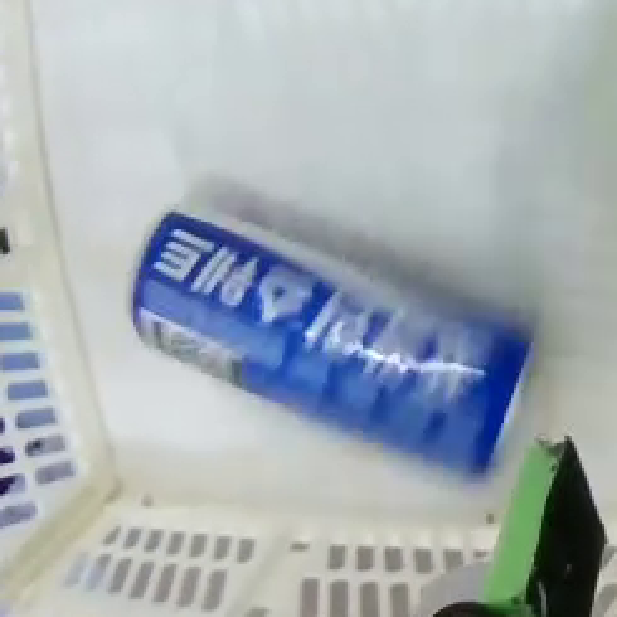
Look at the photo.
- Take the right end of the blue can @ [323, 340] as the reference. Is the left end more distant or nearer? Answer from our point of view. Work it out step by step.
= Ends: left [141, 256]; right [510, 412]
Axis, right to left (right, down, forward): [-0.91, -0.37, 0.18]
Result: More distant
